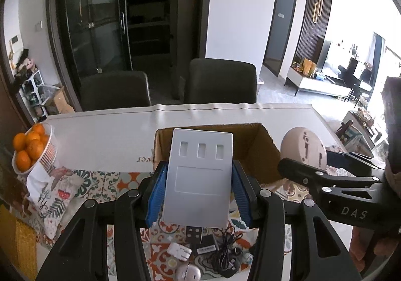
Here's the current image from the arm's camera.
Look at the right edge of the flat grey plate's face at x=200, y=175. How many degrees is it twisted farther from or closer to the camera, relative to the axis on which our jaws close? 2 degrees farther
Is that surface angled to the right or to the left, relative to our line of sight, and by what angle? 3 degrees right
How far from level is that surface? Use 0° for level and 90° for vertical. 22 degrees
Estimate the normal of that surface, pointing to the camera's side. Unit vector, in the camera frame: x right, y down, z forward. [0.06, -0.31, -0.95]
